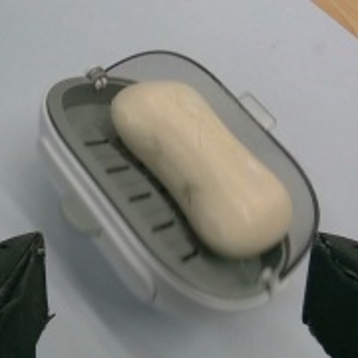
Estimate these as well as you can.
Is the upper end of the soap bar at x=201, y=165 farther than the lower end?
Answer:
yes
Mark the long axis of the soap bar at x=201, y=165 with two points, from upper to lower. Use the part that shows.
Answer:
x=129, y=82 and x=271, y=247
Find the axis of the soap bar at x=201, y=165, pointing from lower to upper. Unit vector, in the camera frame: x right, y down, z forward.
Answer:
(-0.60, -0.72, 0.34)
